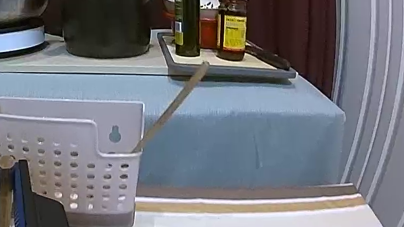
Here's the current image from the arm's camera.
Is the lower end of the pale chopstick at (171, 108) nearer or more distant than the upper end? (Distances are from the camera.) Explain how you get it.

Ends: lower (133, 153); upper (208, 62)
Axis, upper to lower (right, down, forward): x=-0.60, y=0.63, z=0.48
Result: More distant.

